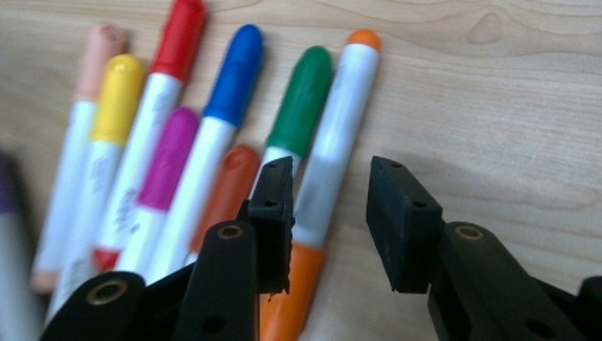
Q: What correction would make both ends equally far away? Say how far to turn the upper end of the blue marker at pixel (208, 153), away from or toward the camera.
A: Turn it toward the camera by 5°
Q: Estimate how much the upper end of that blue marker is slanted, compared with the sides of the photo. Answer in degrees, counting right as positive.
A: 21
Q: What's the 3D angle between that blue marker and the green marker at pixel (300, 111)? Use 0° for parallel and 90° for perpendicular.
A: 2°
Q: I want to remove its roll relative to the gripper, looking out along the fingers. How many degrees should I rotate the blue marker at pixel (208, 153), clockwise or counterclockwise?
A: Turn it counterclockwise by 21°
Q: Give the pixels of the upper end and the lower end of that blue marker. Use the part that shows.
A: (257, 27) and (156, 285)
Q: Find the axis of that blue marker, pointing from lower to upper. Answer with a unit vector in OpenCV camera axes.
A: x=0.33, y=-0.94, z=0.13
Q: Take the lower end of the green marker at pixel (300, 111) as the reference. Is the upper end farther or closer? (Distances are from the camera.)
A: Farther
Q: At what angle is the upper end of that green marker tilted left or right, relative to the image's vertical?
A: Right by 21°
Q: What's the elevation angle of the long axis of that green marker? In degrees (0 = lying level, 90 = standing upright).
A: 3°
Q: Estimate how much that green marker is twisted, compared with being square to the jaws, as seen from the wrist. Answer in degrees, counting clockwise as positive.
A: 22
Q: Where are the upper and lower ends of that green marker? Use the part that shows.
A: (324, 48) and (277, 171)
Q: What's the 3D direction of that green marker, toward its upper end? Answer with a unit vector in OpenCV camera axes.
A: x=0.34, y=-0.93, z=0.15
